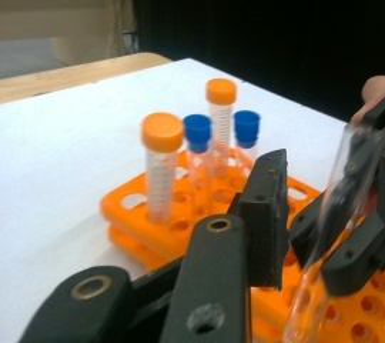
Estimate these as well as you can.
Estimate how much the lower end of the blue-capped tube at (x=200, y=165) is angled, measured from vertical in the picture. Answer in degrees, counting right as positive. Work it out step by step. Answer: Ends: lower (x=203, y=215); upper (x=197, y=114)
Result: 3
